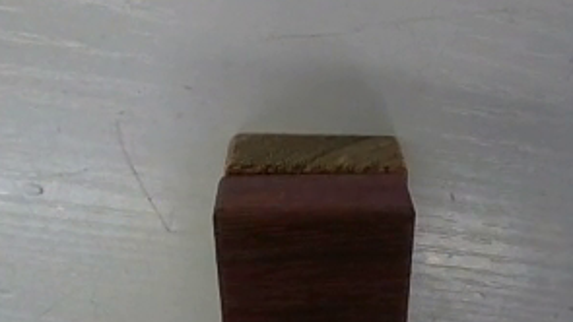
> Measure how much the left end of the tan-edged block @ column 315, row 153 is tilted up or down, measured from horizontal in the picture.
up by 1°
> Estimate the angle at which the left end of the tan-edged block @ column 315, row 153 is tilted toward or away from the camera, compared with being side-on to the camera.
away by 3°
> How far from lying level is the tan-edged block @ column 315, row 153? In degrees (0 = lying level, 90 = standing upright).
4°
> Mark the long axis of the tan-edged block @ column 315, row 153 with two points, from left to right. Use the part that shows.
column 225, row 151 and column 405, row 156
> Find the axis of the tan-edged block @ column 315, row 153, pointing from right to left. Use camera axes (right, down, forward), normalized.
[-1.00, -0.02, 0.08]
